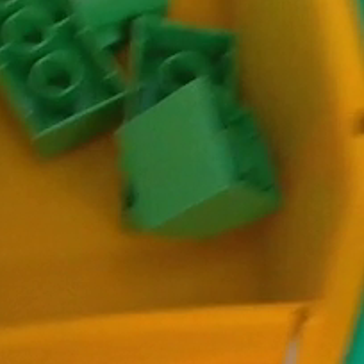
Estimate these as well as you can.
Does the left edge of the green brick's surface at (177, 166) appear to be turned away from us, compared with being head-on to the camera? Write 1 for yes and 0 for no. 1
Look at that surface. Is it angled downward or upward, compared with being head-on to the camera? Up
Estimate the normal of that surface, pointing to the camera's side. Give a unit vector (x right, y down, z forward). (-0.58, -0.16, -0.80)
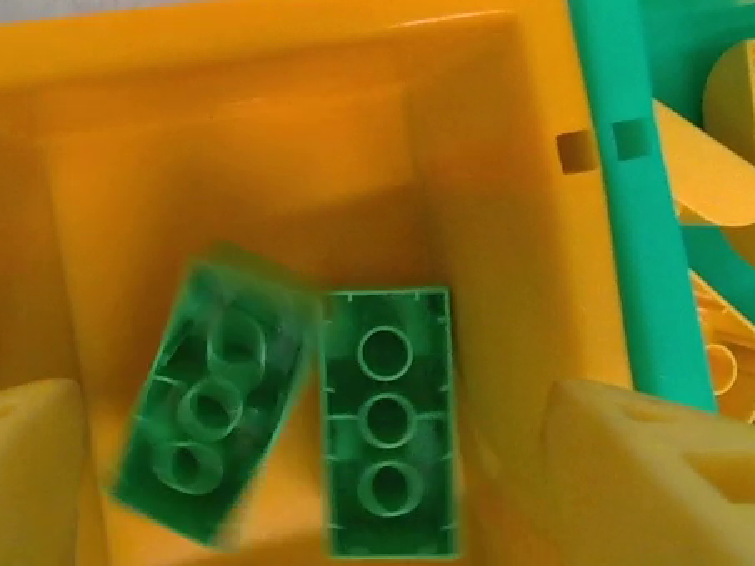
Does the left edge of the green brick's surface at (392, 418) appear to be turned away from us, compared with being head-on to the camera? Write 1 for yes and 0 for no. 0
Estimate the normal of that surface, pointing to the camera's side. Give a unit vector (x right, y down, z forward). (0.18, 0.10, -0.98)
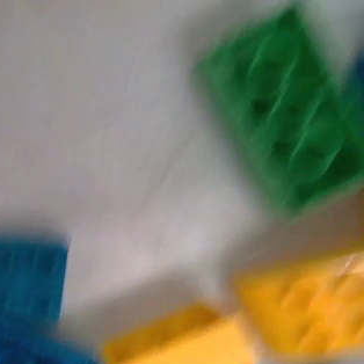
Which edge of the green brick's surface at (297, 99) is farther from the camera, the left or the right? Right
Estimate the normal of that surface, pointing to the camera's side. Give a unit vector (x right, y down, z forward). (0.22, -0.05, -0.97)
